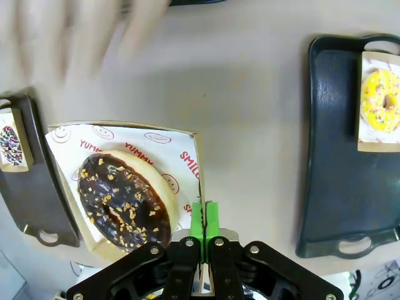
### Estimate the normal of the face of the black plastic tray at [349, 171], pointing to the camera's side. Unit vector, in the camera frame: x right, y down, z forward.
[-0.14, 0.35, -0.93]

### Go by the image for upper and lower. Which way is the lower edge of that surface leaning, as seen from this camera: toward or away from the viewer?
away from the viewer

